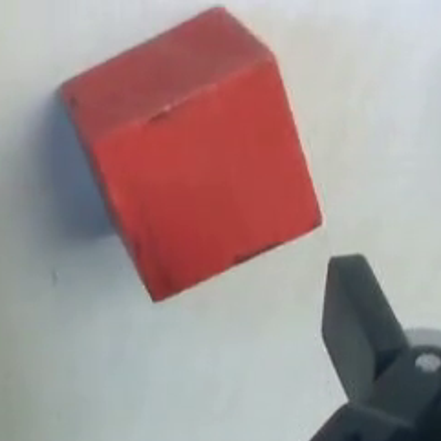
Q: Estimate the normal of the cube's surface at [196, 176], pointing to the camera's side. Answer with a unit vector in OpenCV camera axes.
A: x=0.23, y=0.39, z=-0.89
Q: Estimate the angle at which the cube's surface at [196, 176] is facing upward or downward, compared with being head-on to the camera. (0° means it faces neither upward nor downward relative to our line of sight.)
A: 21° down
